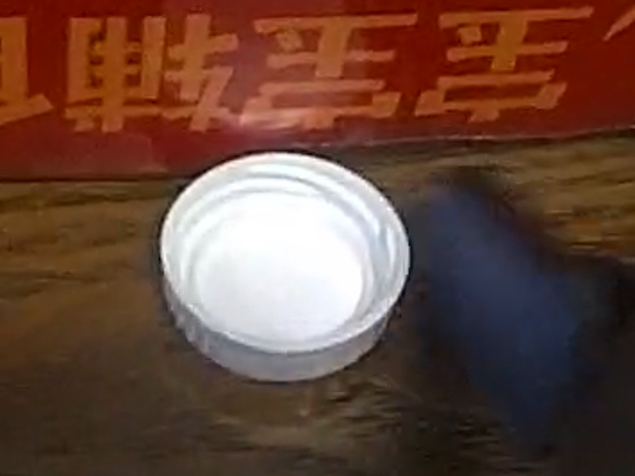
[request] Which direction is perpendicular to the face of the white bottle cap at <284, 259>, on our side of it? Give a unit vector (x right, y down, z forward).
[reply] [0.09, -0.55, -0.83]
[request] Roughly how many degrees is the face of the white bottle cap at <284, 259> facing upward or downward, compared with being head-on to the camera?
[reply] Upward by 32°.
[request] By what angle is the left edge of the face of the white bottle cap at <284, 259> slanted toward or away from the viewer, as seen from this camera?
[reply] Toward the viewer by 5°.
